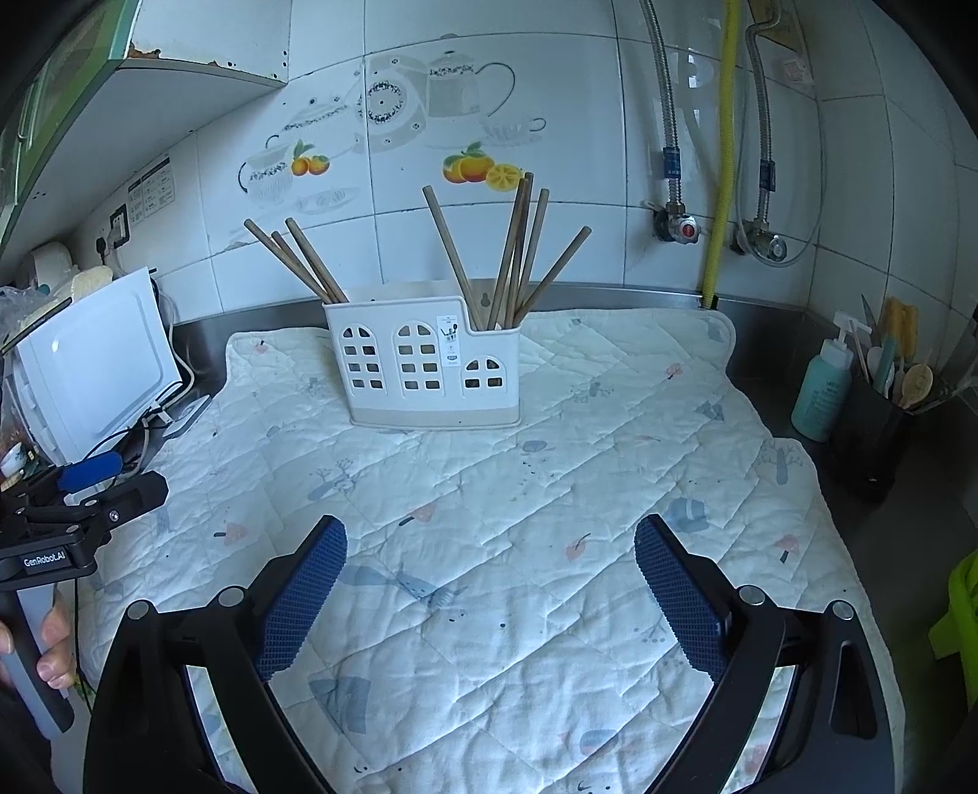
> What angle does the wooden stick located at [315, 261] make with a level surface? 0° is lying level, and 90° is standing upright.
67°
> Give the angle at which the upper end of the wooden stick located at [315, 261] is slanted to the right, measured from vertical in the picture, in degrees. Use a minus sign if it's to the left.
-33
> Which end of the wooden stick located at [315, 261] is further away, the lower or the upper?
lower
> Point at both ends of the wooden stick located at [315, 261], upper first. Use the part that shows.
[287, 218] and [344, 304]
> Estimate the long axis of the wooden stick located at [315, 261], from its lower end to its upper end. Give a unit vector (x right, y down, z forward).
(-0.34, -0.66, -0.67)
